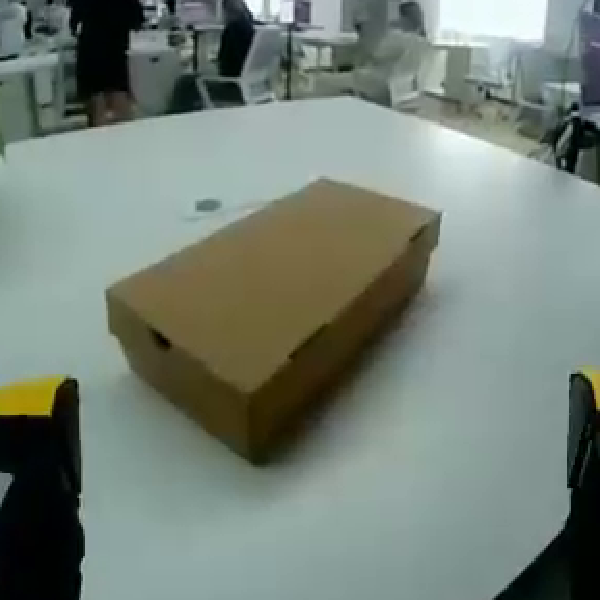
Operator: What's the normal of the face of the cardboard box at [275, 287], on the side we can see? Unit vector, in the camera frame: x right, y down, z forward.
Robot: [0.02, -0.78, -0.62]
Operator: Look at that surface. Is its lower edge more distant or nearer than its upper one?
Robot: Nearer
